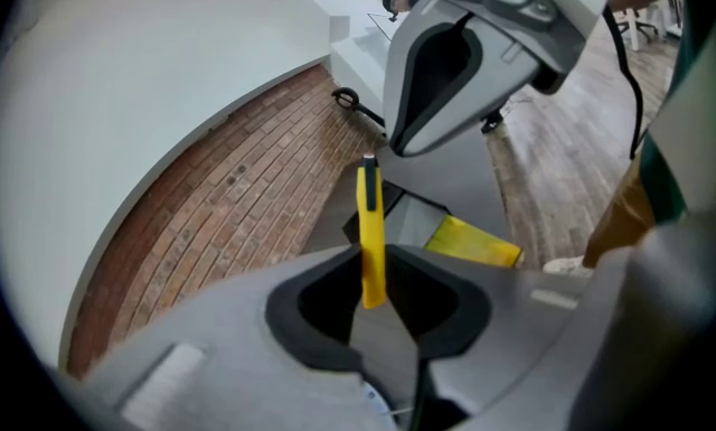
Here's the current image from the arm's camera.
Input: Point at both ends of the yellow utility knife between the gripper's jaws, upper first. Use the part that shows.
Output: (368, 154) and (375, 308)
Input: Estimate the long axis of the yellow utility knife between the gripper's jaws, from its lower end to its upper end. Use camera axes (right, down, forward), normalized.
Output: (-0.03, -1.00, 0.01)
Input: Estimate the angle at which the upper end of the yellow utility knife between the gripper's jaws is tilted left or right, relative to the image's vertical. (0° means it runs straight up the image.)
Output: 3° left.
